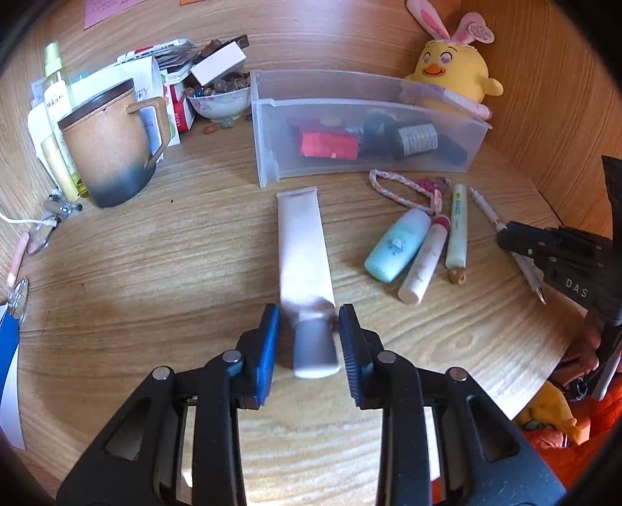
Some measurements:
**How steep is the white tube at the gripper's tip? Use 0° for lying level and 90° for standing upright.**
1 degree

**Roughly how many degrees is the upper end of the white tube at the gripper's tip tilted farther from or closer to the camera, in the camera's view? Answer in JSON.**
{"direction": "farther", "degrees": 36}

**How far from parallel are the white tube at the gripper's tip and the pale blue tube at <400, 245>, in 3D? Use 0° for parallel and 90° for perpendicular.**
49 degrees

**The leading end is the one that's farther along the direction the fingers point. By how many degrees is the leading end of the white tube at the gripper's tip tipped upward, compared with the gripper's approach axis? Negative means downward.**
37

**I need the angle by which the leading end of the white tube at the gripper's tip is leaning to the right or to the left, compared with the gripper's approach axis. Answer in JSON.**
{"direction": "left", "degrees": 7}

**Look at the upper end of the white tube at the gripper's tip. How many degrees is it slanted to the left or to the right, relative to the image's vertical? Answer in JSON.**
{"direction": "left", "degrees": 7}

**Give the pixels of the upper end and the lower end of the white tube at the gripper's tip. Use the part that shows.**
<296, 189> and <318, 377>

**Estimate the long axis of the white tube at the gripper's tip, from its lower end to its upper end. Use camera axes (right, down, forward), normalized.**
[-0.11, -0.79, 0.61]

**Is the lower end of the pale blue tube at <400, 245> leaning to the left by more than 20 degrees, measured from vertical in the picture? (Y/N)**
Y

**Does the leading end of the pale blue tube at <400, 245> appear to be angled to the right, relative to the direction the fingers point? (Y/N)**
Y

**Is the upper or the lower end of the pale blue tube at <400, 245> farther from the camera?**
upper

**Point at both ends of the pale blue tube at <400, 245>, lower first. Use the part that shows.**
<373, 277> and <425, 212>

